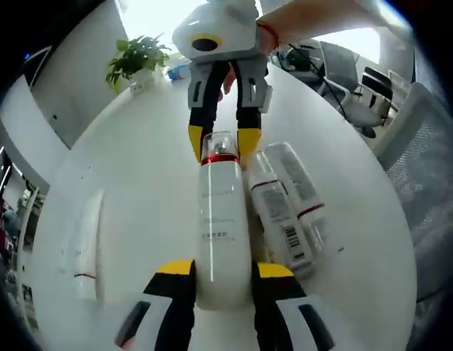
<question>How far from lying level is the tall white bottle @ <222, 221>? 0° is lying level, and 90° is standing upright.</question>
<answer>1 degree</answer>
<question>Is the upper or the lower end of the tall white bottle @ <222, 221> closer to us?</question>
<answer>Lower</answer>
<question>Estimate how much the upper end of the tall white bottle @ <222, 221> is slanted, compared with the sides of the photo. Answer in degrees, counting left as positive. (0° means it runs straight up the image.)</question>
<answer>3</answer>
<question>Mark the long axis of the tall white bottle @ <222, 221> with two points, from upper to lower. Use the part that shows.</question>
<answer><219, 132> and <227, 309></answer>
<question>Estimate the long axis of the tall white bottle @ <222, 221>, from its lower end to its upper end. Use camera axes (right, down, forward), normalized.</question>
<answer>(-0.05, -0.79, 0.61)</answer>
